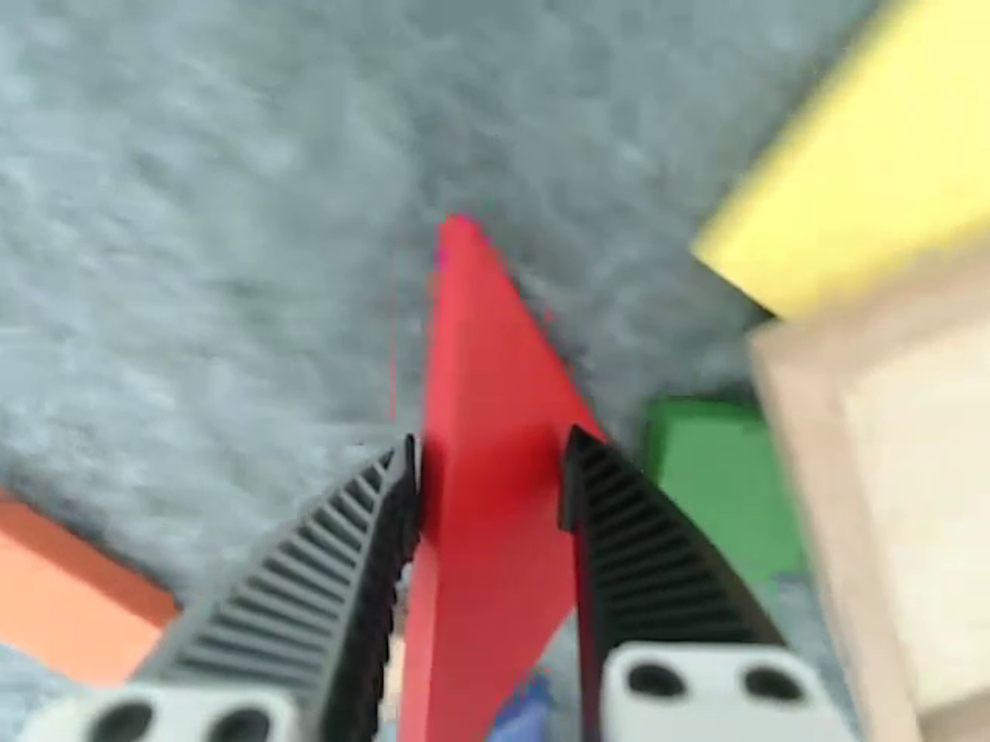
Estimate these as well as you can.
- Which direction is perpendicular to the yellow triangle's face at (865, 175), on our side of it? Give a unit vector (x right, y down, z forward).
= (0.07, 0.32, -0.94)
